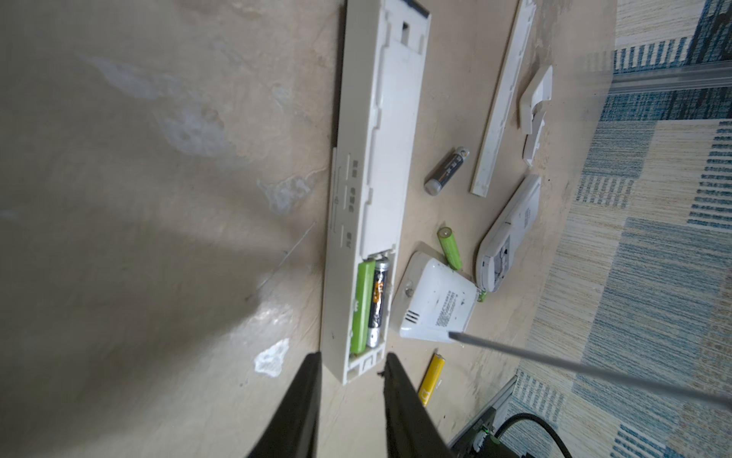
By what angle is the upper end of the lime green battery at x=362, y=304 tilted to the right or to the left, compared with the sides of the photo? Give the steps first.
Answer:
Ends: upper x=367, y=259; lower x=357, y=354
Result: right by 6°
